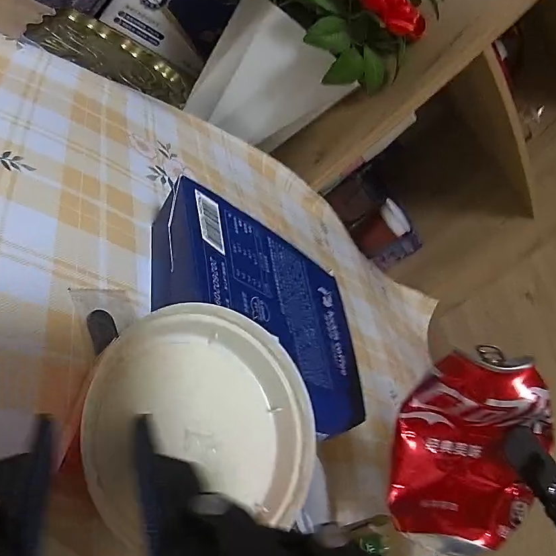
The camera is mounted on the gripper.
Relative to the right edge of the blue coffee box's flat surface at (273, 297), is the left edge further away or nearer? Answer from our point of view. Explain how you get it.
Normal (right, down, forward): [0.76, -0.50, -0.42]
Result: nearer
